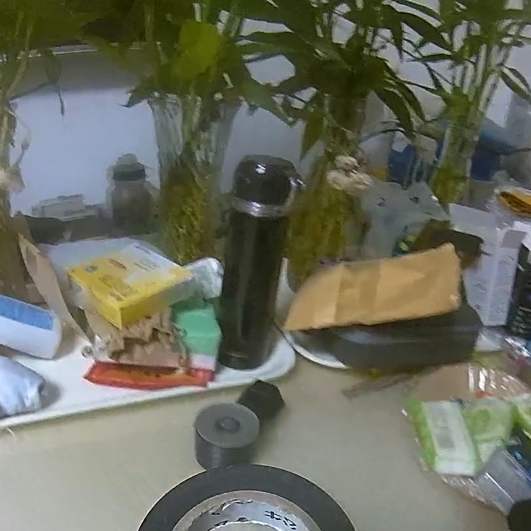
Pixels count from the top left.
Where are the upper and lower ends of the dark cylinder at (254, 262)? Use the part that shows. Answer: (269, 156) and (239, 369)
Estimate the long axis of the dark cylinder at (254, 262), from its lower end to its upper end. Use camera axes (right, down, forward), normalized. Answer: x=0.14, y=-0.90, z=-0.42
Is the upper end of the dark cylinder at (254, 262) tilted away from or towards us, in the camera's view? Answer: Towards us
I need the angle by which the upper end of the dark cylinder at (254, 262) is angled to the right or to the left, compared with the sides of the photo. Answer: To the right by 8 degrees
